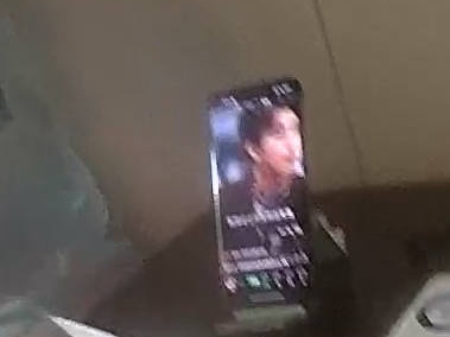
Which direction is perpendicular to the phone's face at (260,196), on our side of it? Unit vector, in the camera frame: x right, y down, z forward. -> [-0.52, -0.10, -0.85]
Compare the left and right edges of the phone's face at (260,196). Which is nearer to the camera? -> Right.
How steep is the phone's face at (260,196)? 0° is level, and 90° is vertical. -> 62°.
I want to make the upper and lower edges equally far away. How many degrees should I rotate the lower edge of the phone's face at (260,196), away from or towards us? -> Turn it 5° away from us.
